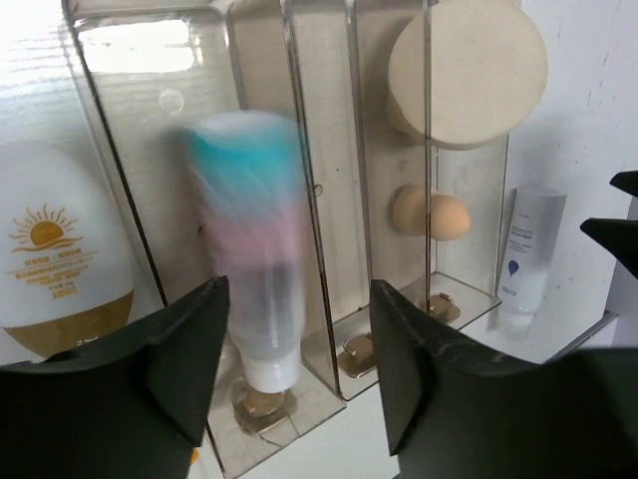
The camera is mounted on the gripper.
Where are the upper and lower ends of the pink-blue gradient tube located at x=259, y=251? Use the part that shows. x=240, y=111 and x=279, y=391
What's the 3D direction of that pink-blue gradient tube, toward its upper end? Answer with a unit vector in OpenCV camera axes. (-0.06, -0.89, -0.45)
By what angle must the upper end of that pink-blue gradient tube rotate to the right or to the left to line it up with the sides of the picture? Turn it right by 8°.
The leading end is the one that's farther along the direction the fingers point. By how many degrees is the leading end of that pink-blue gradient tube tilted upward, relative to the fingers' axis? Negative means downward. 66
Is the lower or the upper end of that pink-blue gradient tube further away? Lower.
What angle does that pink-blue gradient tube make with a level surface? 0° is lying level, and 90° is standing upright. 4°.
